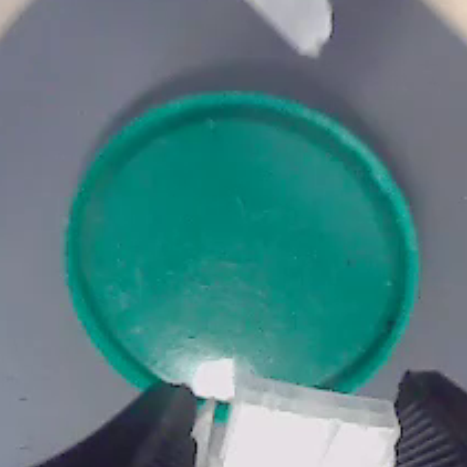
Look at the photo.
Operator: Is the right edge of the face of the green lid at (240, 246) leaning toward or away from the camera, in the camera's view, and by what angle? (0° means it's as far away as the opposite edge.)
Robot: 0 degrees.
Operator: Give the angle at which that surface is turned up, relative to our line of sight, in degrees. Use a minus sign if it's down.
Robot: -10
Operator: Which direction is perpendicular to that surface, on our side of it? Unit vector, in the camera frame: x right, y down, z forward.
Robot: [-0.02, 0.15, -0.99]
